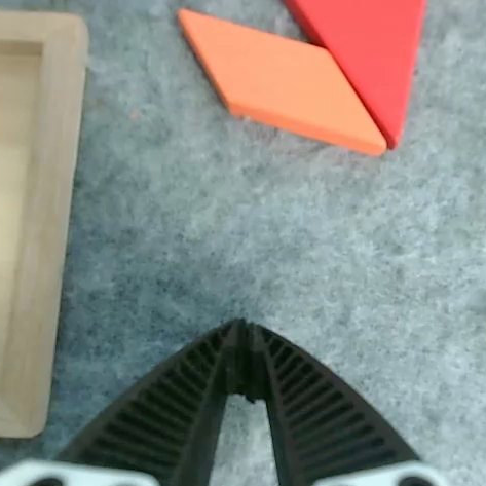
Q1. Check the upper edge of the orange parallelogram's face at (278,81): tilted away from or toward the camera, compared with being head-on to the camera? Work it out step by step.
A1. Normal (right, down, forward): x=-0.05, y=-0.17, z=-0.98
Result: Away from the camera.

